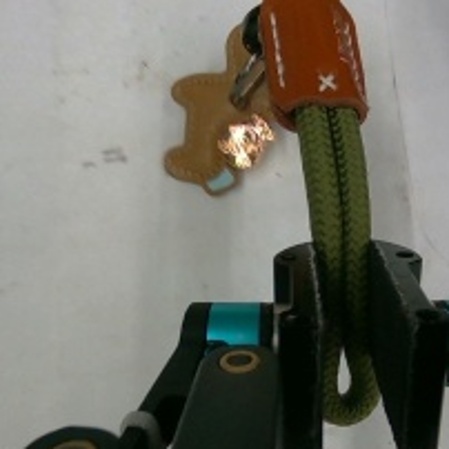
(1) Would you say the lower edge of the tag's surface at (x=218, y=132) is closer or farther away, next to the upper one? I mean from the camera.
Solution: closer
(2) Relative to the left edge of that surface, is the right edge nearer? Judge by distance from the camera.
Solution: yes
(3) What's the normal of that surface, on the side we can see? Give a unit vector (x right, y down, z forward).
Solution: (-0.23, -0.23, -0.95)
